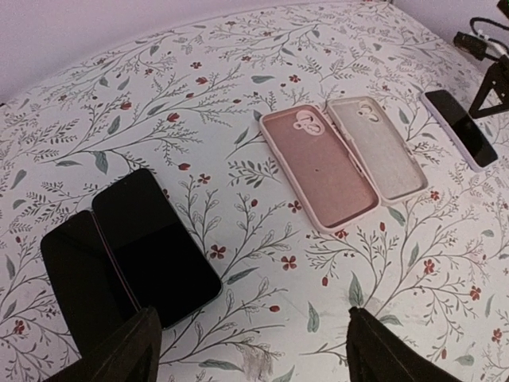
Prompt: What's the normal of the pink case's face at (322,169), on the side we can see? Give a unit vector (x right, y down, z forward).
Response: (0.03, -0.47, -0.88)

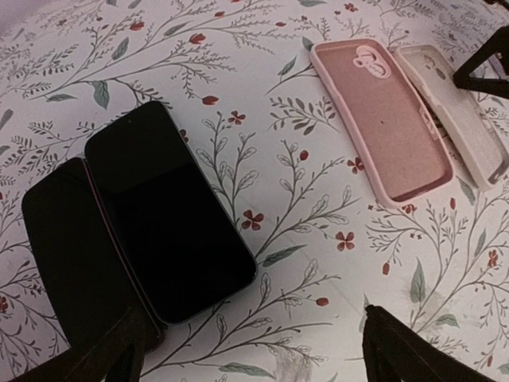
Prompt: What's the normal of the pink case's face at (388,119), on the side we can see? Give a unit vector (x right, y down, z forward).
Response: (0.00, -0.28, -0.96)

